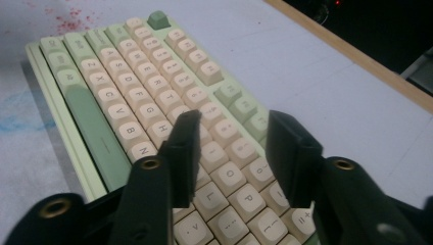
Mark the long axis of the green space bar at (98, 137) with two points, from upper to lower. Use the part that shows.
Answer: (72, 85) and (123, 185)
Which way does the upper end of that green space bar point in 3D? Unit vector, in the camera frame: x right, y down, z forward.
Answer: x=-0.59, y=-0.69, z=0.42
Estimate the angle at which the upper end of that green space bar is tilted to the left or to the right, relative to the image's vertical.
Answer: To the left by 27 deg.
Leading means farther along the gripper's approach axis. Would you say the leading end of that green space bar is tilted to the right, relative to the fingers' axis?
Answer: Nope.
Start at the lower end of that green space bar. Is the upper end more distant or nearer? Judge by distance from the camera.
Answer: More distant.
